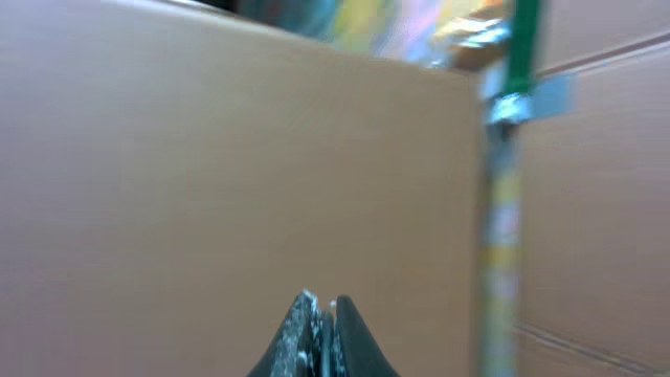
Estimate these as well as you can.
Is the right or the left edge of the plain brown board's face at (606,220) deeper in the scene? left
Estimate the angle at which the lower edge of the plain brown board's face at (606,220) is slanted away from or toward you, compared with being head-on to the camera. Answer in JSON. {"direction": "away", "degrees": 6}
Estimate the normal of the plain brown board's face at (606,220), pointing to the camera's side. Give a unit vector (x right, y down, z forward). (-0.85, 0.03, -0.53)
